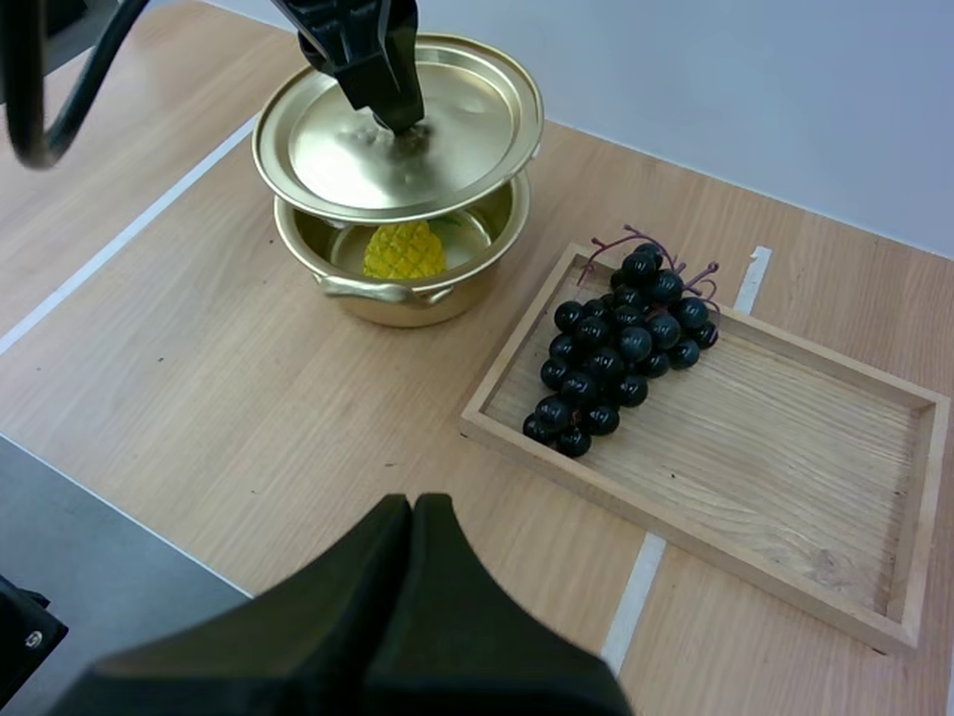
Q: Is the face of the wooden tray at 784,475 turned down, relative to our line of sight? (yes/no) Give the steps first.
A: Normal (right, down, forward): (-0.01, -0.51, -0.86)
Result: no
